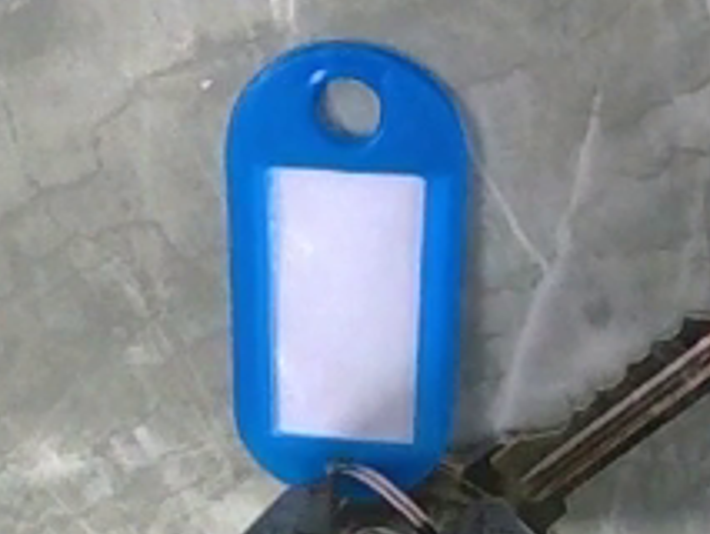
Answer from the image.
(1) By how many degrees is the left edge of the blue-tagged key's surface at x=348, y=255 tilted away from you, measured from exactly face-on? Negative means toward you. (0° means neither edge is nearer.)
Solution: 7
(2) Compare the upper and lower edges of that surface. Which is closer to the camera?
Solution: Upper.
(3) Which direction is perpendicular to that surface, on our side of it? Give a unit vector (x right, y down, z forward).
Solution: (-0.11, 0.49, -0.86)
